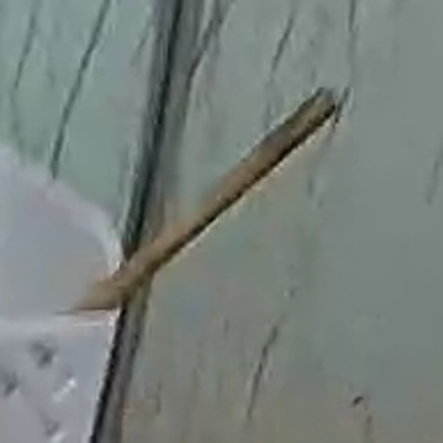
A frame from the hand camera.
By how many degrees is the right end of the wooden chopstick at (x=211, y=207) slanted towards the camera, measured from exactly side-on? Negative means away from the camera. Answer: 7
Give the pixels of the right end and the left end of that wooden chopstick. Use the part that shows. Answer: (x=337, y=93) and (x=82, y=318)
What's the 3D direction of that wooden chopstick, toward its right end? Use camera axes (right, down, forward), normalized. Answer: [0.76, -0.63, -0.12]
